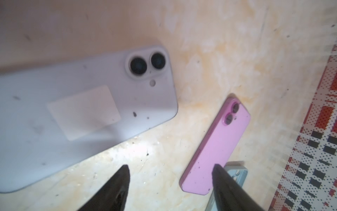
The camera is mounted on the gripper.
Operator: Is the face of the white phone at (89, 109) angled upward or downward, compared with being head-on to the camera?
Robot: Downward.
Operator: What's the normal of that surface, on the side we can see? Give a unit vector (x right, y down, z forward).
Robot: (0.39, 0.23, -0.89)
